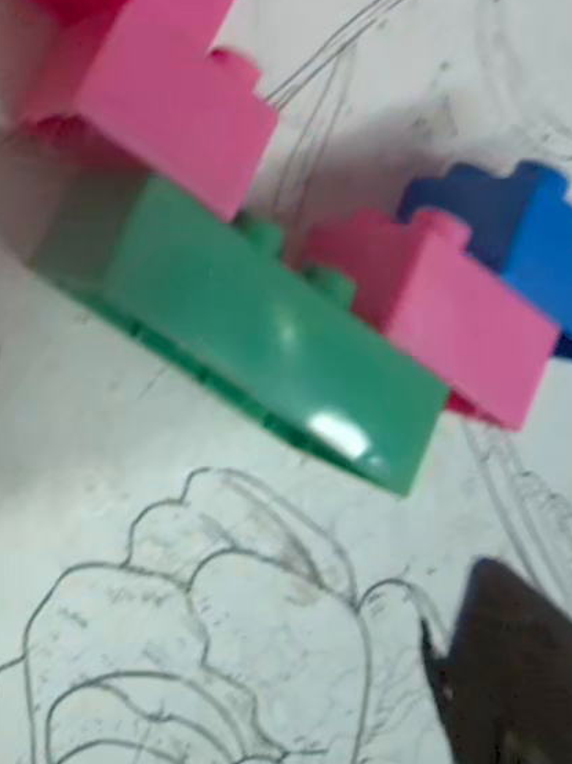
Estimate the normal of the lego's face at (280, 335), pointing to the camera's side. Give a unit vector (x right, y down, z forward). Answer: [0.54, 0.16, -0.82]
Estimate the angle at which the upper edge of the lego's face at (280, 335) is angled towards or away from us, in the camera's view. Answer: 8° towards
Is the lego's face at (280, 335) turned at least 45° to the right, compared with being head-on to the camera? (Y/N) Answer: N
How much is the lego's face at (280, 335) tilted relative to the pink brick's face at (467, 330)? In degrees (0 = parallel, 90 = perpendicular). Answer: 2°
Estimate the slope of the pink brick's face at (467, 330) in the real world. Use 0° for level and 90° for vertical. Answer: 2°
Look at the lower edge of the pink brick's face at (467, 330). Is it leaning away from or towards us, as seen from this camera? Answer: Away
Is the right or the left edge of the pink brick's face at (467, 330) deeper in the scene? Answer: Right
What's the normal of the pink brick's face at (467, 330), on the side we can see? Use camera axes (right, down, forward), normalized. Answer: [0.55, 0.18, -0.82]
